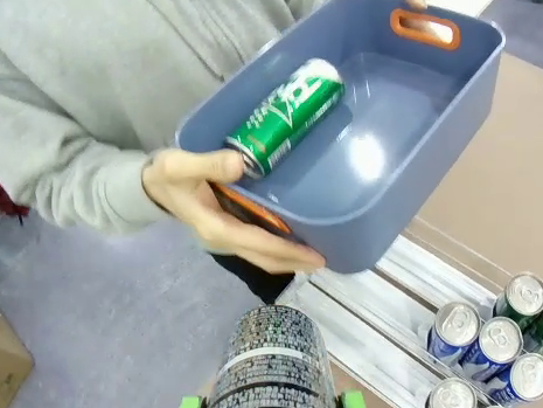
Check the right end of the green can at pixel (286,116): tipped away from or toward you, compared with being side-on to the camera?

away

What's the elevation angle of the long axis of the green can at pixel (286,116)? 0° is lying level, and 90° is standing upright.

3°

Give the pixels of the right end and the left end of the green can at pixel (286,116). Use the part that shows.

(336,69) and (237,166)

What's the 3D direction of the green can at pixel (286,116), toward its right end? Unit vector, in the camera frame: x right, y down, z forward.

(0.66, -0.72, 0.20)

